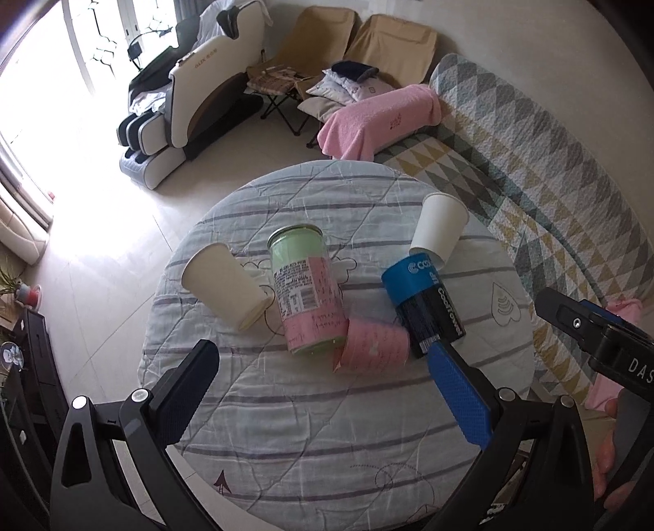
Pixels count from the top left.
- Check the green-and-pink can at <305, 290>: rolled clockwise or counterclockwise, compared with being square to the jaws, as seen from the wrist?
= Counterclockwise.
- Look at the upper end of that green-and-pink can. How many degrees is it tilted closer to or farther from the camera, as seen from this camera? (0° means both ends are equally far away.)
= 21° farther from the camera.
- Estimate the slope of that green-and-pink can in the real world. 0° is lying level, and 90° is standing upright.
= 1°.
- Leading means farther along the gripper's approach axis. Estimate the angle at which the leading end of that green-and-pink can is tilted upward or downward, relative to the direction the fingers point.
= 50° upward.
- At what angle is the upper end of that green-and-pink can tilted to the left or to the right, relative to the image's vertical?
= 15° to the left.
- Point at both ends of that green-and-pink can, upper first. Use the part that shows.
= <288, 226> and <323, 353>
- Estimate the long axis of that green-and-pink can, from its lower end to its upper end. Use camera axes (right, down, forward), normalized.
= [-0.28, -0.87, 0.40]
